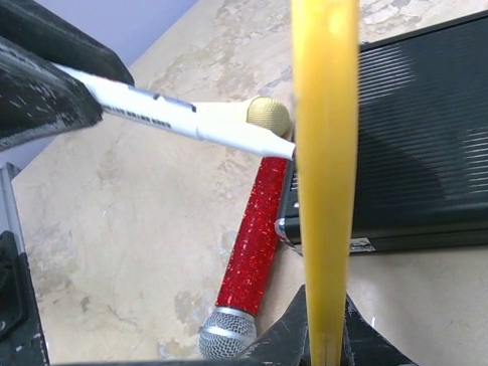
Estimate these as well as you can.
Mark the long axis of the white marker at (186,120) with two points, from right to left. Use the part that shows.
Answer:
(294,153) and (52,78)
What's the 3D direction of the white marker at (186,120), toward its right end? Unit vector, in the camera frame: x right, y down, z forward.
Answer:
x=0.90, y=0.28, z=-0.33
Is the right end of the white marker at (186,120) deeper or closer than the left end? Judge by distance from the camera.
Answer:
Closer
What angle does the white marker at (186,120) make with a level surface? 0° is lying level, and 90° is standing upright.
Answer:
26 degrees
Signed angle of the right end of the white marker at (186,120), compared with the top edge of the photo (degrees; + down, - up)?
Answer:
17
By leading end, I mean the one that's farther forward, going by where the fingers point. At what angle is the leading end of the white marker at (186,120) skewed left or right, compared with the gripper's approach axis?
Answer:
73 degrees left
